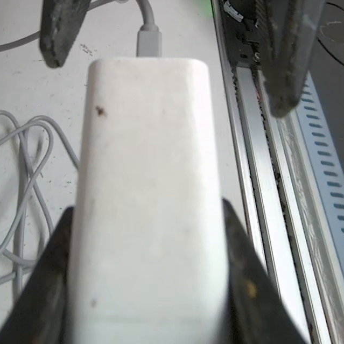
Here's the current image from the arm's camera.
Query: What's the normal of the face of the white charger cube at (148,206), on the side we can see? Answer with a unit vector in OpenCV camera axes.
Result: x=0.07, y=-0.20, z=-0.98
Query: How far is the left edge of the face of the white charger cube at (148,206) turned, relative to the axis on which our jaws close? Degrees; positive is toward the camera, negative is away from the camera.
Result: 0
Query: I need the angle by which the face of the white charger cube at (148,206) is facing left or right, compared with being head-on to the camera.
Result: Right by 1°.
